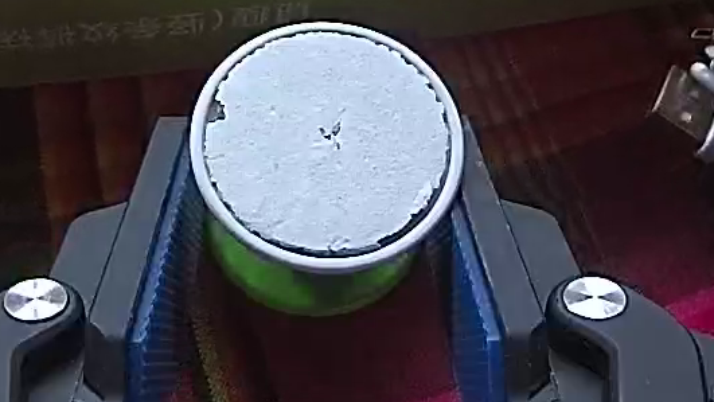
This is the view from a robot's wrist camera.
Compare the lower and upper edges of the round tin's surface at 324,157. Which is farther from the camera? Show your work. Normal (right, down, forward): x=0.12, y=-0.33, z=-0.93
Result: the upper edge
